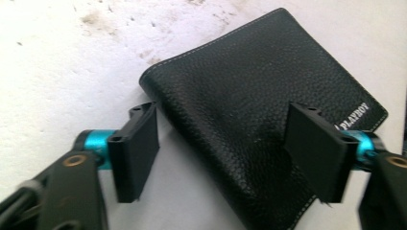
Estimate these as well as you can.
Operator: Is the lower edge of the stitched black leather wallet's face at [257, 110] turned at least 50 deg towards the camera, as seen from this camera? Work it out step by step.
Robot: Normal (right, down, forward): (0.22, -0.39, -0.89)
Result: no
